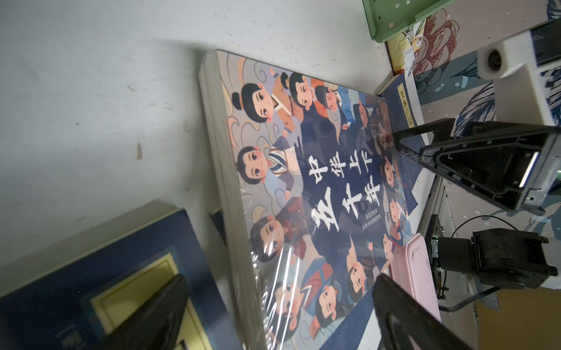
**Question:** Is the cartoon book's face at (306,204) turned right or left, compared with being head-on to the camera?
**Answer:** Right.

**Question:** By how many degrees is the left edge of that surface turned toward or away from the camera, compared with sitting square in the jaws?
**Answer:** Toward by 39°.

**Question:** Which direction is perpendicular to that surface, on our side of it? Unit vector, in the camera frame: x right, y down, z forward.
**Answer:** x=0.65, y=-0.14, z=-0.75

